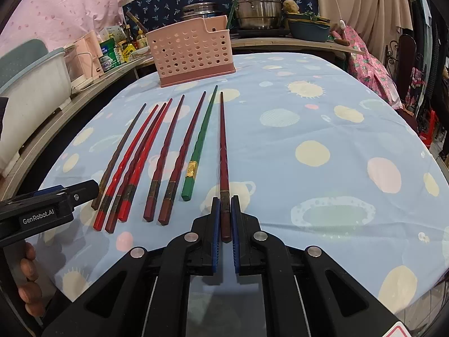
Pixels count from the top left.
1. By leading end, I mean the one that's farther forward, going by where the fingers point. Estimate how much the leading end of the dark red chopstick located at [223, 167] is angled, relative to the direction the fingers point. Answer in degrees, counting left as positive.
2
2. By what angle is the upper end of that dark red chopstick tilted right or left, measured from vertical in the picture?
left by 2 degrees
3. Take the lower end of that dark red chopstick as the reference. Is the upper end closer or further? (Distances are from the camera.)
further
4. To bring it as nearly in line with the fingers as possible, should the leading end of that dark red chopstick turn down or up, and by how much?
turn it down by 29 degrees
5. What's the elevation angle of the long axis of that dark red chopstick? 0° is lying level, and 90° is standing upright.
1 degree
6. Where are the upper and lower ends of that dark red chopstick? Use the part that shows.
[221, 92] and [226, 242]
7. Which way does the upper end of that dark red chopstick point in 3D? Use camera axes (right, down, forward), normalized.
(-0.03, -0.72, 0.69)
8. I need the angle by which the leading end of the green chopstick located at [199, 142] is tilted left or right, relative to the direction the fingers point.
right by 4 degrees
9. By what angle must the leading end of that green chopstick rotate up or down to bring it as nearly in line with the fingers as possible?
turn it down by 29 degrees
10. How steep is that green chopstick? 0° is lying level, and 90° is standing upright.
1 degree
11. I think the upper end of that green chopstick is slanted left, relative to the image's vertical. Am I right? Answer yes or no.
no
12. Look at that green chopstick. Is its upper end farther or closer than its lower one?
farther
